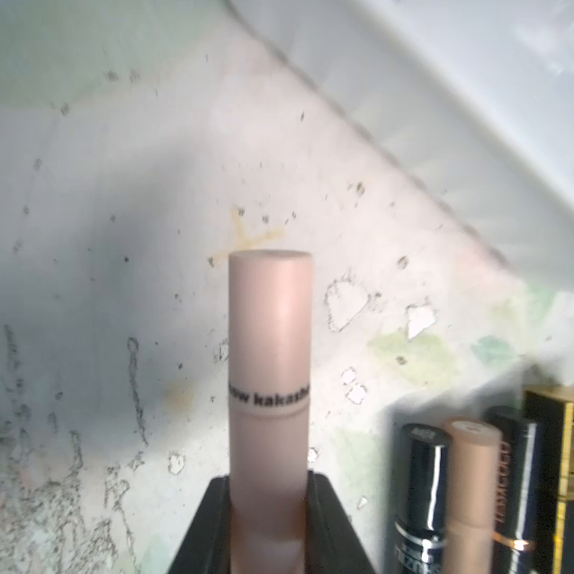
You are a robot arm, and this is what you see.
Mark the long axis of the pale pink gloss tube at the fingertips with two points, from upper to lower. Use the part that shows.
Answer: 269,250 and 271,573
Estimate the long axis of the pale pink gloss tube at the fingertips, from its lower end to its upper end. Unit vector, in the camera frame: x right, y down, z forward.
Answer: (0.00, -0.99, -0.17)
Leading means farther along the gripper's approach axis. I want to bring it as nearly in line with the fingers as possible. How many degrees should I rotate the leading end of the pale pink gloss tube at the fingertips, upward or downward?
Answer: turn it down by 72 degrees
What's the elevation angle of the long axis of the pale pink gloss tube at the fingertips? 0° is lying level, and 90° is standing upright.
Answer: 6 degrees
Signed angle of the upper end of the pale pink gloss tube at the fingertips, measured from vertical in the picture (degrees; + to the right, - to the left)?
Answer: 0
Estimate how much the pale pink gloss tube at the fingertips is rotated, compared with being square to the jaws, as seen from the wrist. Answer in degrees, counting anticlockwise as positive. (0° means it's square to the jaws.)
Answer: 0
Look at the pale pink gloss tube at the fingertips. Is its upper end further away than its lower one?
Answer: no
